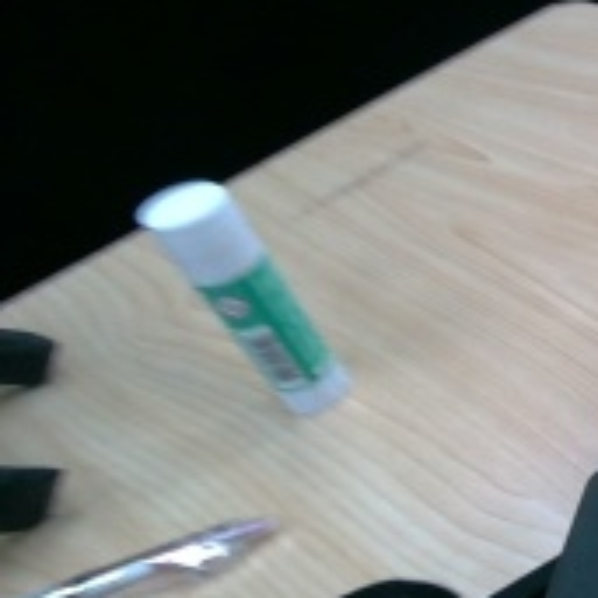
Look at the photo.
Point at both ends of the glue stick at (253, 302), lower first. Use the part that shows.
(327, 407) and (173, 187)
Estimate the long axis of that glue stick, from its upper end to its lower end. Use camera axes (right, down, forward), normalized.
[0.41, 0.73, 0.54]
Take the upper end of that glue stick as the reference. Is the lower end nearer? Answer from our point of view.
no
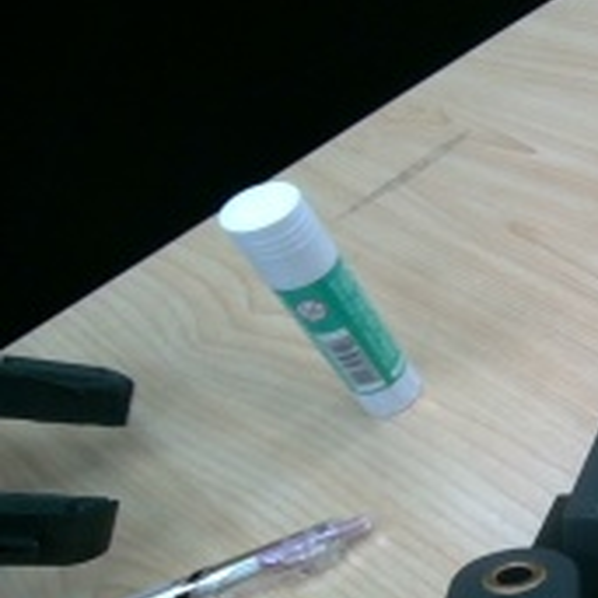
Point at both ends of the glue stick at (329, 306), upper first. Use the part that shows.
(250, 191) and (401, 409)
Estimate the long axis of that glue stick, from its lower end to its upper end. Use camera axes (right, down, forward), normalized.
[-0.45, -0.71, -0.54]
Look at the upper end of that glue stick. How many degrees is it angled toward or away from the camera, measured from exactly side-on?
toward by 35°
